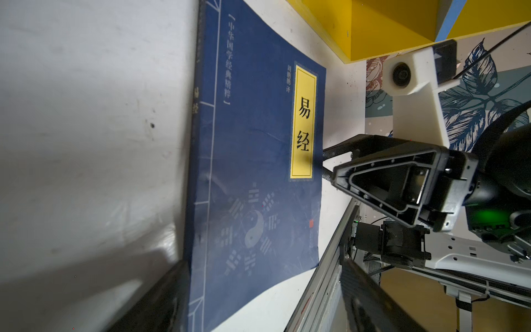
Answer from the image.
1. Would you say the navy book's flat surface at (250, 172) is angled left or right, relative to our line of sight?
right
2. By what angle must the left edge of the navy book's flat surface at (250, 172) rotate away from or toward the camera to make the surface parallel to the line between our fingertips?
turn it away from the camera by 46°
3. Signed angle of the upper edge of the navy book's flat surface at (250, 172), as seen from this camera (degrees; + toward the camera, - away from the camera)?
8
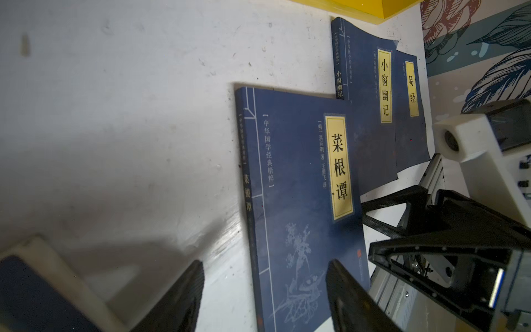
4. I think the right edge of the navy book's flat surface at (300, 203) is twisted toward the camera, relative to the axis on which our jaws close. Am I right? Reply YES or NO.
NO
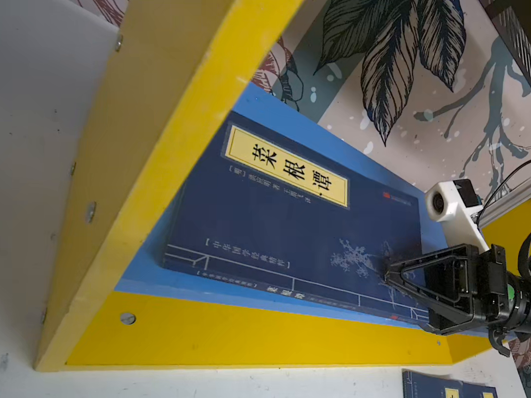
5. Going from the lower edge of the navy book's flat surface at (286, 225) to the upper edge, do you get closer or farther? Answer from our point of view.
farther
